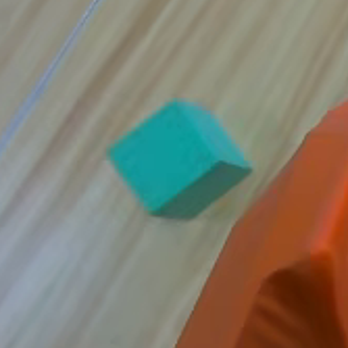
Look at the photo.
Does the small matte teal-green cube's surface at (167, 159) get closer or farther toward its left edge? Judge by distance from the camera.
farther

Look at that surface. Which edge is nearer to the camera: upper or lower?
lower

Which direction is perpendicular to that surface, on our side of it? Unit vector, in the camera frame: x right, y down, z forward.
[-0.45, -0.11, -0.89]

